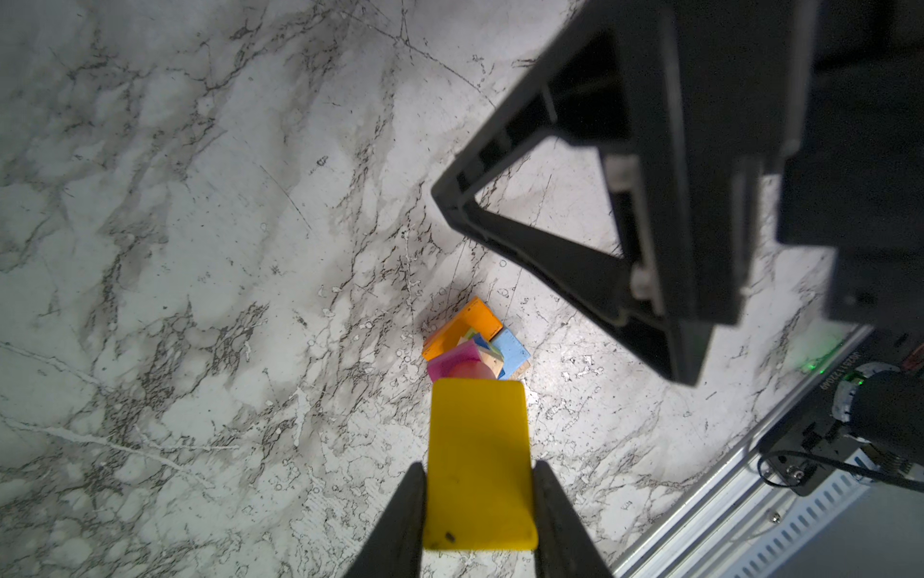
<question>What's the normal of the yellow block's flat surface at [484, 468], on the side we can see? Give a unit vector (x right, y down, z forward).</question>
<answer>x=-0.02, y=-0.60, z=-0.80</answer>
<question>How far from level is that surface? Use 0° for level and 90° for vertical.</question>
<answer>45°</answer>
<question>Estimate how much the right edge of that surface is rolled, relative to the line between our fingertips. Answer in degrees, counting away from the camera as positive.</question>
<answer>0</answer>
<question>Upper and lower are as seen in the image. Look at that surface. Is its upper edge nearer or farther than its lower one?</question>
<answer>farther</answer>
